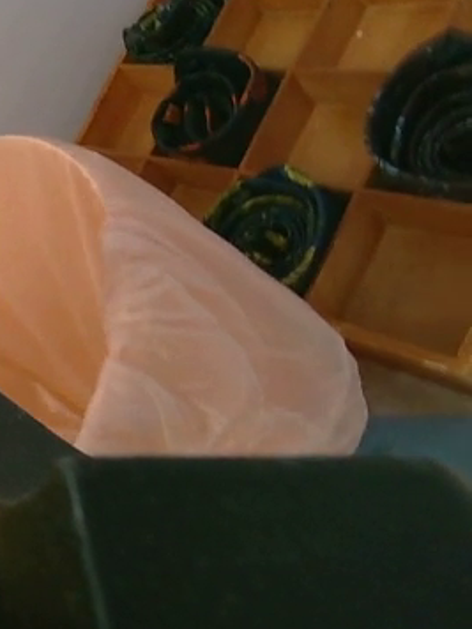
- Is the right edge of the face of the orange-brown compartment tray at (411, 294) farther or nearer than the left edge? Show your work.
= Normal (right, down, forward): [-0.46, -0.33, -0.83]
Result: Nearer.
